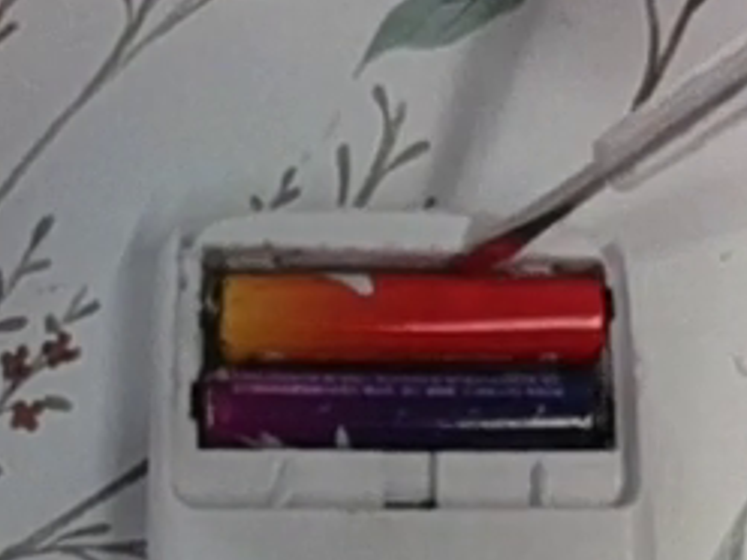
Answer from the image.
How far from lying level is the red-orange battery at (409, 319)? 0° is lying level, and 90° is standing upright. 2°
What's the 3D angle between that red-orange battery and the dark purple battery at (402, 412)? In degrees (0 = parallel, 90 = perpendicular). 2°
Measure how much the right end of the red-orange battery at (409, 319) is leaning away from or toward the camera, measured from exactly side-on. away from the camera by 6°
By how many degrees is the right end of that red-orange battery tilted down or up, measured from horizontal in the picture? down by 1°
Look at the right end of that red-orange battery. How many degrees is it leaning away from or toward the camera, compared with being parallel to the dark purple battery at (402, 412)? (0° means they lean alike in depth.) toward the camera by 1°
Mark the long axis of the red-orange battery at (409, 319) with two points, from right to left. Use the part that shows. (607, 322) and (212, 317)
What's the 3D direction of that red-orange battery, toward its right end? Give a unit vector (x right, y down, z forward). [1.00, 0.01, 0.07]
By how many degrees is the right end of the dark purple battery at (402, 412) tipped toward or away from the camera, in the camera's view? away from the camera by 7°
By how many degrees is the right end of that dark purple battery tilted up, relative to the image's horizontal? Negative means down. 0
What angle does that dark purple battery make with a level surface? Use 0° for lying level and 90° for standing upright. 1°
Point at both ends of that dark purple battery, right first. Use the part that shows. (607, 410) and (196, 412)
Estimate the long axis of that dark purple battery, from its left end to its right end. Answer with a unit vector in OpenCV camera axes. [1.00, 0.01, 0.10]
